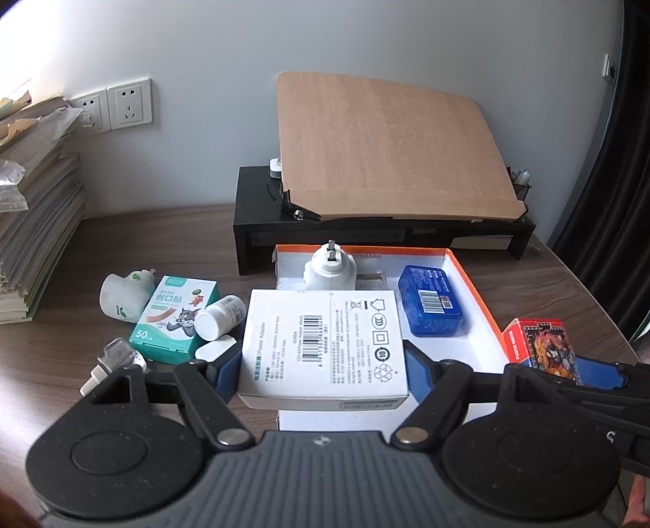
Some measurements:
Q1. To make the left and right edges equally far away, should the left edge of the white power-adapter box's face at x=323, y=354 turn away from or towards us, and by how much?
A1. 0°.

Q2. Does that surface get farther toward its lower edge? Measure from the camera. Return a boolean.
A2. False

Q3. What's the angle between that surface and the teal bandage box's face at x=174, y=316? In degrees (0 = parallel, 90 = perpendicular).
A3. 13°.

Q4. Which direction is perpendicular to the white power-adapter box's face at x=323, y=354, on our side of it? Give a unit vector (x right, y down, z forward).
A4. x=0.00, y=-0.64, z=-0.77

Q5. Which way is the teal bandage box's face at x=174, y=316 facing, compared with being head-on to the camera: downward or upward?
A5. Up.

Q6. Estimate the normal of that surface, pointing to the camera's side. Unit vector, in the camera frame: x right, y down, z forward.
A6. x=0.10, y=-0.78, z=-0.62

